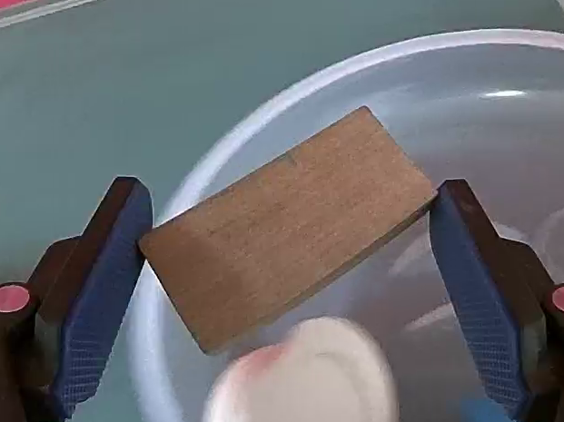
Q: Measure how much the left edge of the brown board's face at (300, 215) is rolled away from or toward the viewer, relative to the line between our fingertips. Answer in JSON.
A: {"direction": "away", "degrees": 2}
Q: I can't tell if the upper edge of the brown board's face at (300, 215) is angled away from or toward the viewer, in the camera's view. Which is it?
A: Away
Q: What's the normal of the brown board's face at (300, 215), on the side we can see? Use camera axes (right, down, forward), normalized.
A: (-0.04, -0.35, -0.94)
